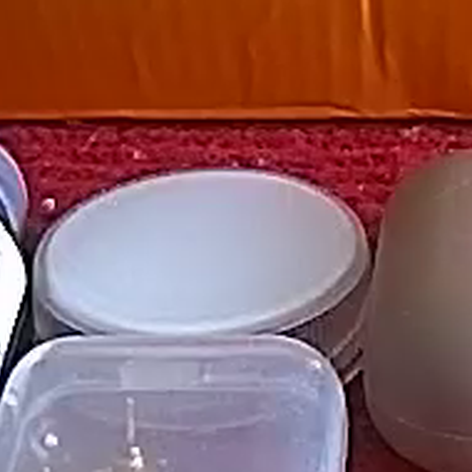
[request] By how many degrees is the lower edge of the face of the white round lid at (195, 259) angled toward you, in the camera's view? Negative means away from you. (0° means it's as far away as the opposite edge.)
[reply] 58
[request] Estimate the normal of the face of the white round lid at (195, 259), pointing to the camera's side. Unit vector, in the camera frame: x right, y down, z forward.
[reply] [-0.06, -0.85, -0.52]
